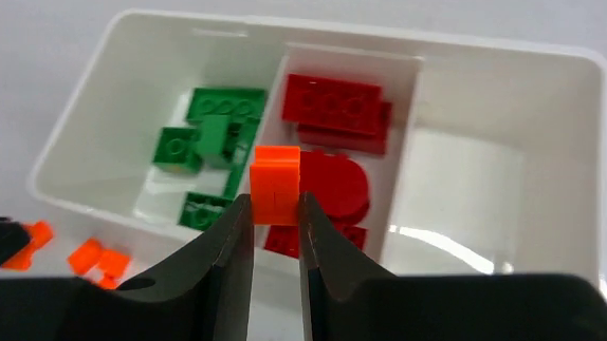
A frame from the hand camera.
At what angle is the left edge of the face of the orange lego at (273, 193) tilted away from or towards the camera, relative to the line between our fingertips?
9 degrees towards the camera
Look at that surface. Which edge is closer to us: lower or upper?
the upper edge
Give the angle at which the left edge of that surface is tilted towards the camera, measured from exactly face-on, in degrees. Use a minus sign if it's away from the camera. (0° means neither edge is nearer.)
7
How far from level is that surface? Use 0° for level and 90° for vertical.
46 degrees
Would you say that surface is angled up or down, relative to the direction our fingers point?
up
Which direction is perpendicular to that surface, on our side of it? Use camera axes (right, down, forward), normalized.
[0.17, 0.35, -0.92]
